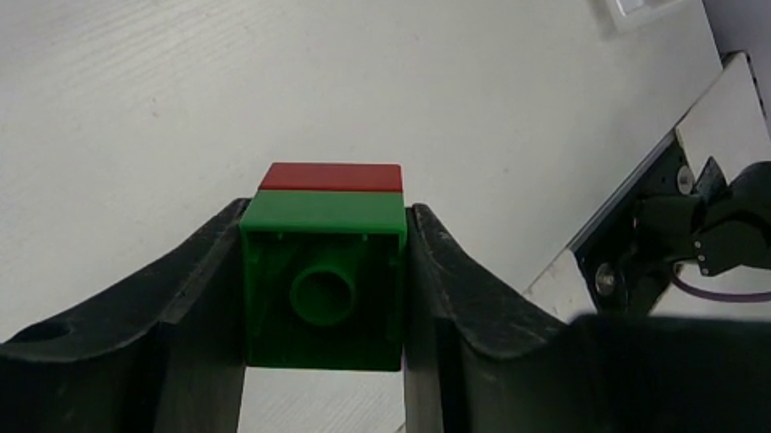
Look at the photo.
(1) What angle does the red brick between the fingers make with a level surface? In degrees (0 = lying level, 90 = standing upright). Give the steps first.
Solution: Ends: right 401,178; left 260,175
Axis, left to right (right, down, forward): [1.00, 0.02, -0.03]
Up: [0.62, 0.05, -0.78]
Result: 40 degrees.
